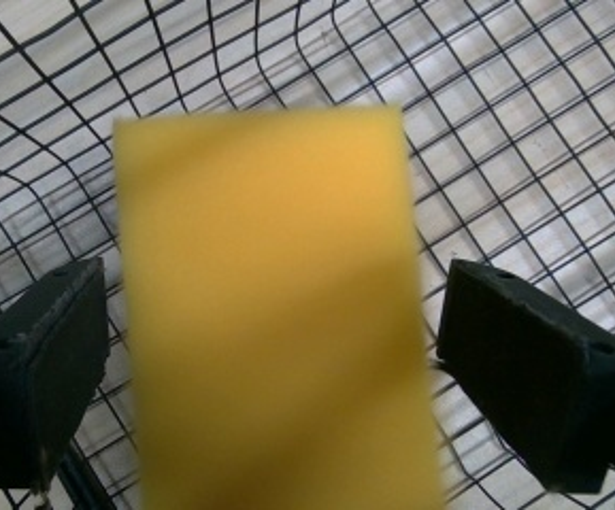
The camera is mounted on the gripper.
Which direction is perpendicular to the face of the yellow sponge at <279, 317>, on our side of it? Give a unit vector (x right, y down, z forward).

[0.15, -0.11, -0.98]

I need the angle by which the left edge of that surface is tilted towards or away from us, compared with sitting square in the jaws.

0°

